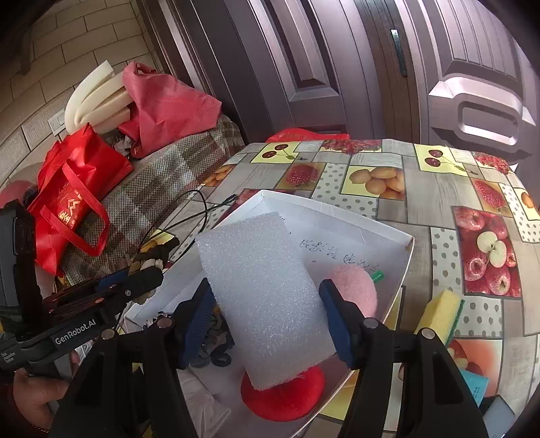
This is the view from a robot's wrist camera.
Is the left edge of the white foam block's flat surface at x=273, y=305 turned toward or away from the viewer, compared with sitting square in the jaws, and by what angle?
1° toward the viewer.
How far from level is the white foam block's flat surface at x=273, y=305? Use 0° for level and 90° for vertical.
27°.
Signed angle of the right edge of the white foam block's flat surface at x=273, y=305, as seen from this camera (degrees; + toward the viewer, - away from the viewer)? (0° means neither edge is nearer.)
-2
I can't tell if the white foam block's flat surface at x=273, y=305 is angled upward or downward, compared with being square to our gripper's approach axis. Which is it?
Upward.
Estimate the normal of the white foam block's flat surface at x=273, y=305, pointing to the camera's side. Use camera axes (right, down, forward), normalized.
[0.02, -0.48, -0.88]
